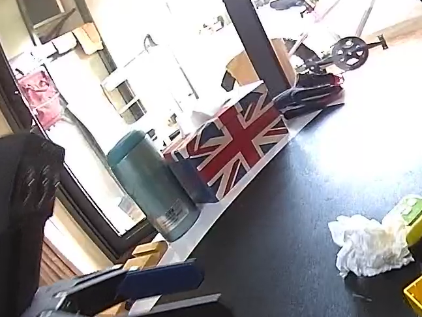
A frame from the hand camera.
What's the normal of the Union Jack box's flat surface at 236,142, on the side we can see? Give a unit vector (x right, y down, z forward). x=0.47, y=-0.06, z=-0.88
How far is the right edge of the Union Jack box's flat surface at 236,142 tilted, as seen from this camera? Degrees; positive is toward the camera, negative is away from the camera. -32
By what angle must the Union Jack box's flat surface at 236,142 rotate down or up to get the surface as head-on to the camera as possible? Turn it down by 5 deg
